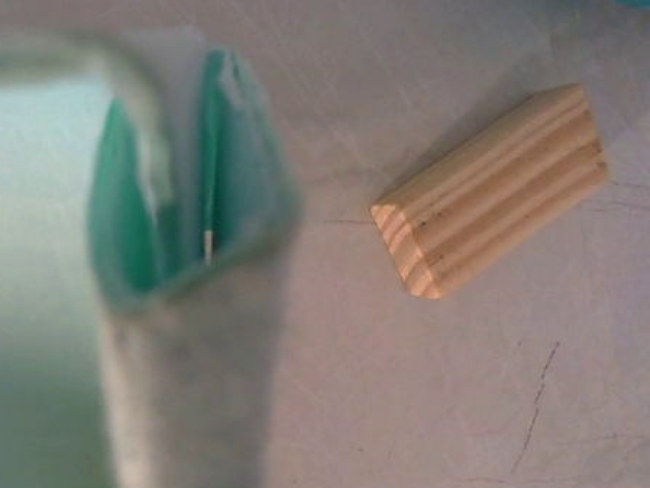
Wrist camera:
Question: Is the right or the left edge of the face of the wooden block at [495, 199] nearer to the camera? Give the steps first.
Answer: Normal (right, down, forward): x=0.43, y=0.04, z=-0.90
Result: the left edge

